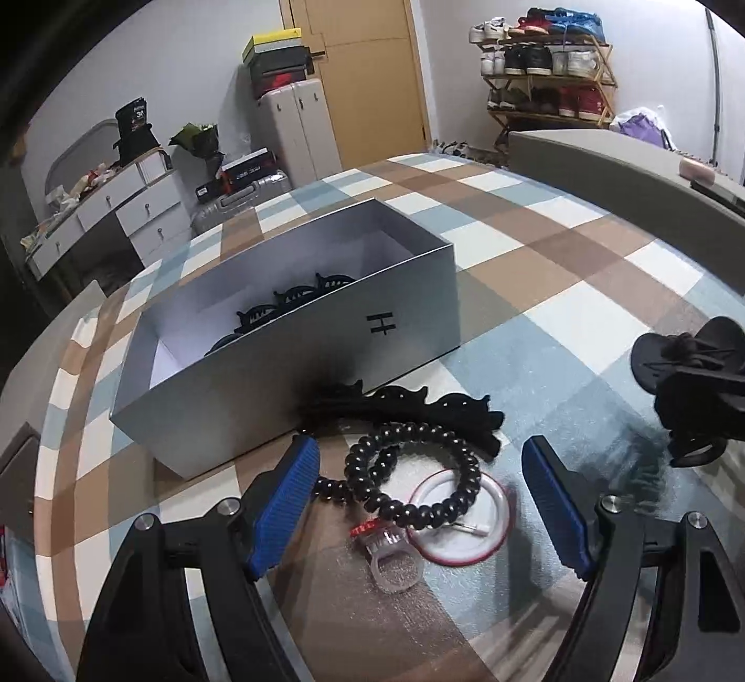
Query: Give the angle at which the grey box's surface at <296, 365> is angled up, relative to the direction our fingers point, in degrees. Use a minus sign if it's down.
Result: -27
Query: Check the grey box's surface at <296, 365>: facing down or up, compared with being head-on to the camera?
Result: down
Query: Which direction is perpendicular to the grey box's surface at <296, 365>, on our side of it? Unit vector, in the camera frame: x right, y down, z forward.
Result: [0.37, 0.56, -0.74]
